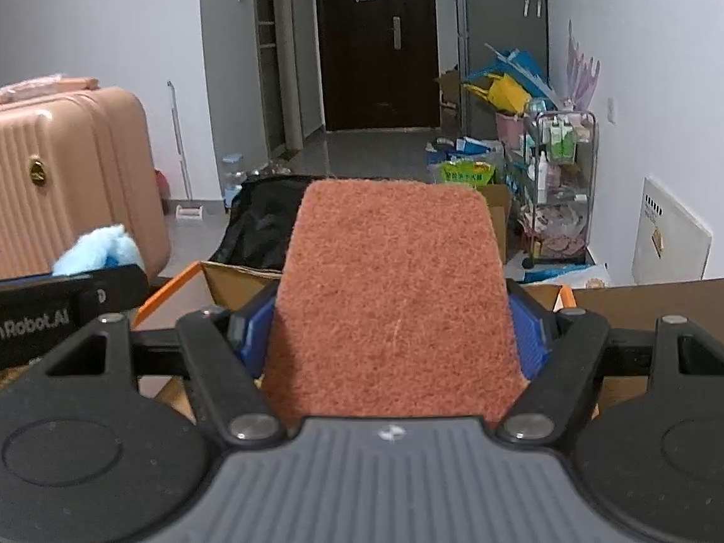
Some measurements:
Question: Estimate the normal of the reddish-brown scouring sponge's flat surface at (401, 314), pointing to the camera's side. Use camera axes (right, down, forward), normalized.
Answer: (0.00, -0.65, -0.76)

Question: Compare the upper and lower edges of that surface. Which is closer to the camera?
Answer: Lower

